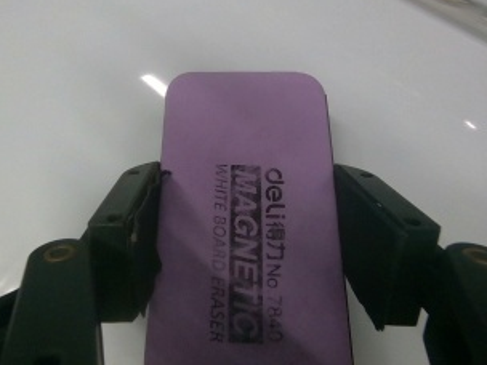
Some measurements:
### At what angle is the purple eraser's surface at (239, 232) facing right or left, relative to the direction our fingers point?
Left by 5°.

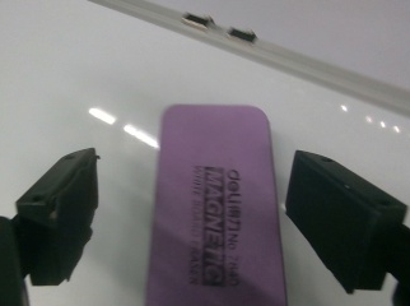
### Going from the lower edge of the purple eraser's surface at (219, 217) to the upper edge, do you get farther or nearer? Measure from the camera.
Farther.

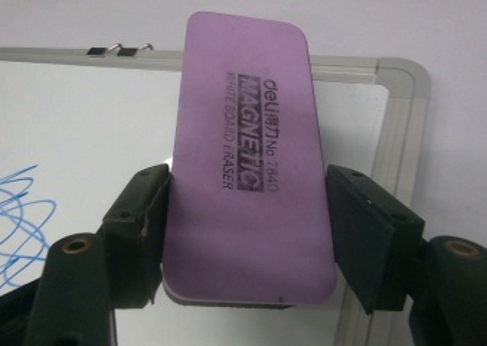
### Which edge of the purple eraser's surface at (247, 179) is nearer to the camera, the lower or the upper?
The lower edge.

